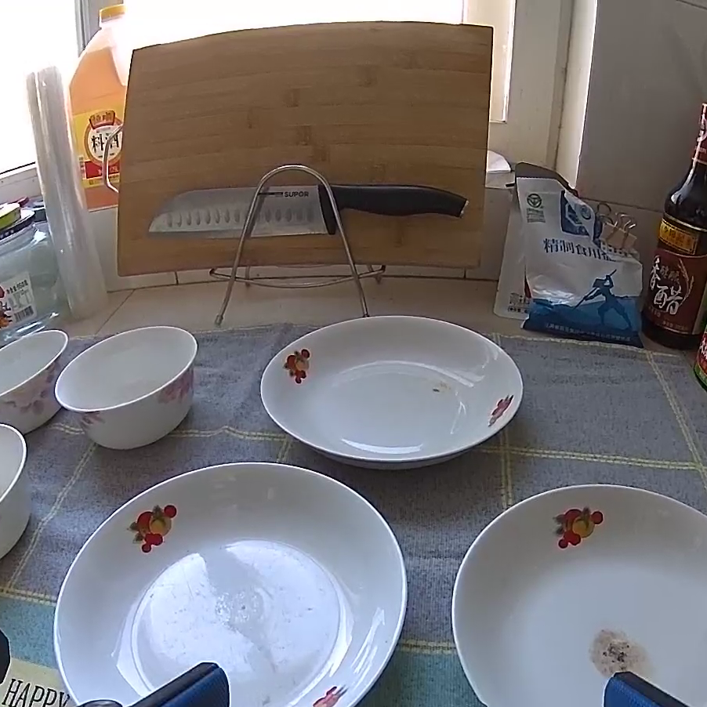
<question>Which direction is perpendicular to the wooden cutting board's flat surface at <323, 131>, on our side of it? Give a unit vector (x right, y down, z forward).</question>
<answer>x=-0.11, y=0.12, z=-0.99</answer>
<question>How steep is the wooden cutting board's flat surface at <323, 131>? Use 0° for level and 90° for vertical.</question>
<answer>67 degrees</answer>
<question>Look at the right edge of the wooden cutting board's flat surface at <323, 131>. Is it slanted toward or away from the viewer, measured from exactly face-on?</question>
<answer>Toward</answer>
